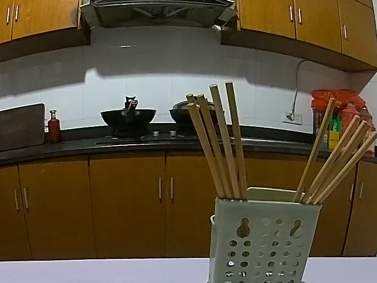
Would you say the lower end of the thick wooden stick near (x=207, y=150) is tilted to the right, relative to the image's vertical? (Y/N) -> Y
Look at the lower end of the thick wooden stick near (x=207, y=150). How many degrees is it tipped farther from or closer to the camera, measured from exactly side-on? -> farther by 28 deg
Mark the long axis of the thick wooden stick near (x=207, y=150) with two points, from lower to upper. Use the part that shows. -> (x=222, y=198) and (x=190, y=102)
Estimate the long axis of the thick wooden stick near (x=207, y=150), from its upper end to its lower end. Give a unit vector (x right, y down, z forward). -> x=0.31, y=0.86, z=0.40
